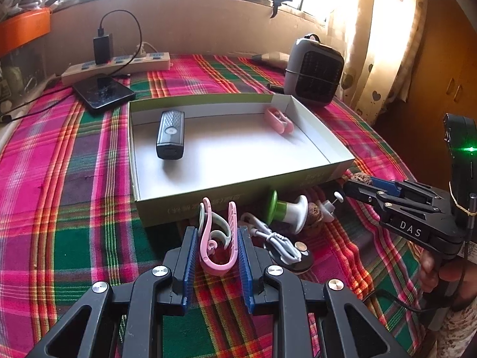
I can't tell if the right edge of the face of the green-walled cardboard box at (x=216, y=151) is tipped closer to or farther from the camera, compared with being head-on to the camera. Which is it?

Farther from the camera

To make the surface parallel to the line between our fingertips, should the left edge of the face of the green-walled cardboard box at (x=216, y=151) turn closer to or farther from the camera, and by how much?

Turn it farther from the camera by 8°

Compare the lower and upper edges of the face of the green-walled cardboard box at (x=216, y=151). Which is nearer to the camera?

The lower edge

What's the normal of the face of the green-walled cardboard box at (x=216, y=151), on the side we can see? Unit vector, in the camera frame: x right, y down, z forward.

x=0.23, y=-0.64, z=-0.73

